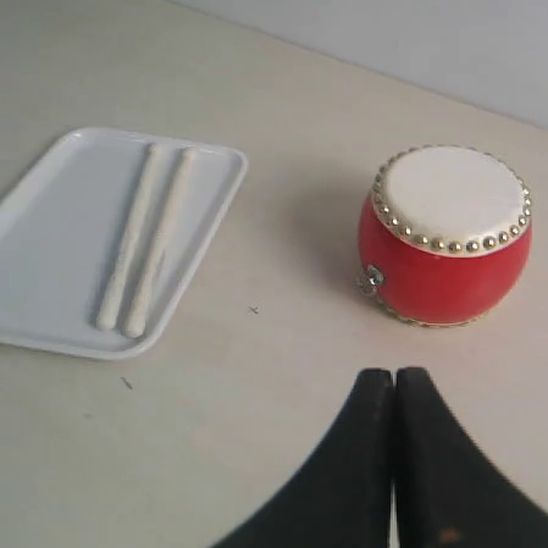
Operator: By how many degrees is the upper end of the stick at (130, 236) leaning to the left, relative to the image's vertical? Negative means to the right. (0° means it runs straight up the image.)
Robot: -16
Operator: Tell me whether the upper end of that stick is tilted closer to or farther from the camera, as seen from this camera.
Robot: farther
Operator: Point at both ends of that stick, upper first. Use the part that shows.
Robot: (157, 145) and (103, 330)
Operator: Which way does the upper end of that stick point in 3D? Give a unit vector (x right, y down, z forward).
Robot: [0.06, -0.78, 0.62]
